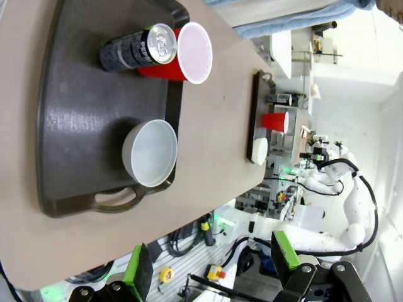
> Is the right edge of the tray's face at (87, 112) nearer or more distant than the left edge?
more distant
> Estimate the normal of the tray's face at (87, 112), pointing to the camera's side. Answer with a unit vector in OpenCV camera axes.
x=0.86, y=0.14, z=-0.50
